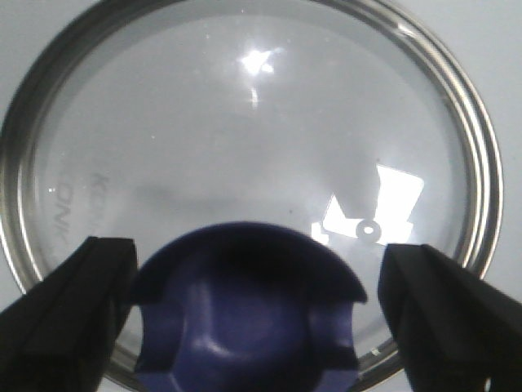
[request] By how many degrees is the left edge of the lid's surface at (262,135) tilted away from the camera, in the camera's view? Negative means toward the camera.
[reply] -1
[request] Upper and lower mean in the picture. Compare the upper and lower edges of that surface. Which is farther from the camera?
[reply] lower
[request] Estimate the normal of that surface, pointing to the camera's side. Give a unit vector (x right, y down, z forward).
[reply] [0.01, 0.40, -0.92]
